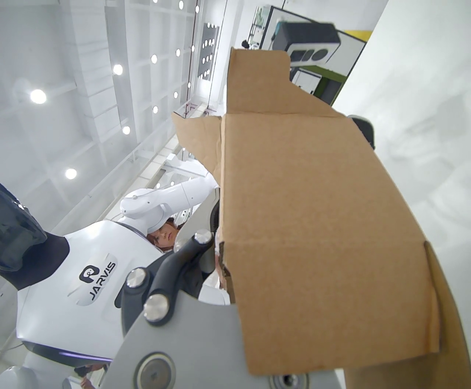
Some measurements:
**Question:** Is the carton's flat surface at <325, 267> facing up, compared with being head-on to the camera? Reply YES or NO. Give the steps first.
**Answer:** Normal (right, down, forward): [0.02, -0.48, -0.88]
Result: YES

